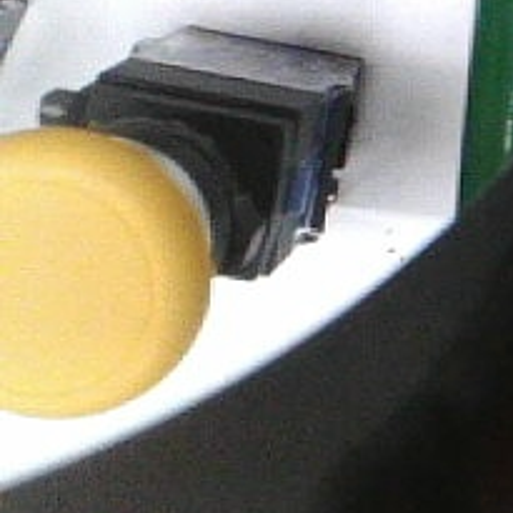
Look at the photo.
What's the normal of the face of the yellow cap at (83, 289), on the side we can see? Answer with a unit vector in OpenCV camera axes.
x=-0.30, y=0.35, z=-0.89

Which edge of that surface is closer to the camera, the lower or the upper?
upper

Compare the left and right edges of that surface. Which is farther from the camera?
left

